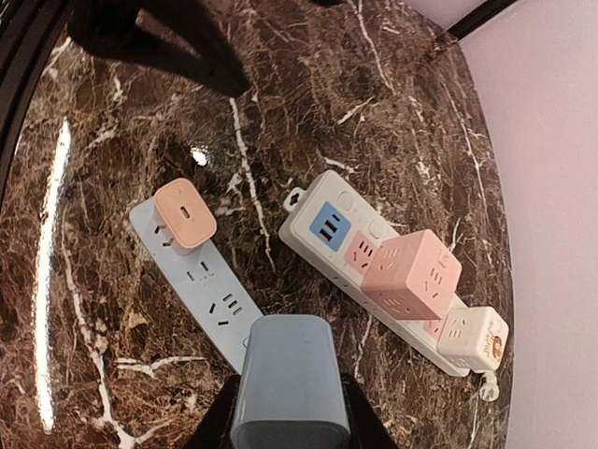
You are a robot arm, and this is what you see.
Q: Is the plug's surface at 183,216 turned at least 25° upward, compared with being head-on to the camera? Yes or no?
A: no
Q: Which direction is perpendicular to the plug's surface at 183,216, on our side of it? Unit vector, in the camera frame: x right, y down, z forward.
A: [0.45, -0.21, -0.87]
